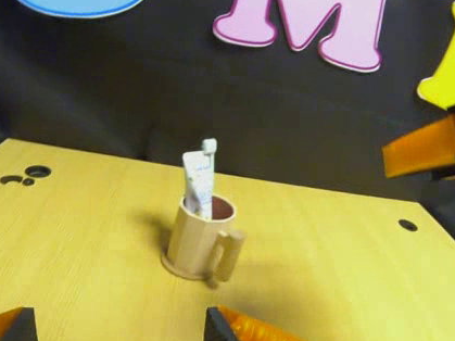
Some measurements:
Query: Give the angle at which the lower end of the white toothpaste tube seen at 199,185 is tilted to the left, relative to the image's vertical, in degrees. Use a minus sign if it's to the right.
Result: -2
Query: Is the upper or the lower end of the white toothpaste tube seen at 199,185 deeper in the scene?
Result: Lower.
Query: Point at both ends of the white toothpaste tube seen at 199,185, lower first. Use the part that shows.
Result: 200,220 and 197,151
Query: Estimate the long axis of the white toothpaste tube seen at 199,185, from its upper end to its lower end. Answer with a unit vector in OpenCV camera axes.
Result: (0.02, 0.97, 0.24)
